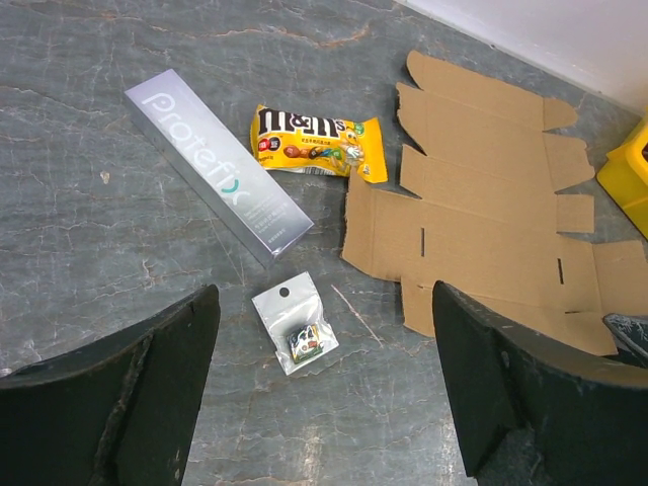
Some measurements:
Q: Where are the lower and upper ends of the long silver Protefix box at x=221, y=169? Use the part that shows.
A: x=288, y=248 and x=142, y=78
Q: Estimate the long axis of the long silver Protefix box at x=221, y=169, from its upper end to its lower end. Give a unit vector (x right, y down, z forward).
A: [0.65, 0.76, -0.01]
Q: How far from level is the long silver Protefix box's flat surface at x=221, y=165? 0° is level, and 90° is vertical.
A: 1°
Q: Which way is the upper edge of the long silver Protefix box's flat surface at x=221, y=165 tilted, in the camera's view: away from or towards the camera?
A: away
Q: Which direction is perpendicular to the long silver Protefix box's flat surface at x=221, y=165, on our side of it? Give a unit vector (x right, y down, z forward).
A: [0.30, -0.29, -0.91]
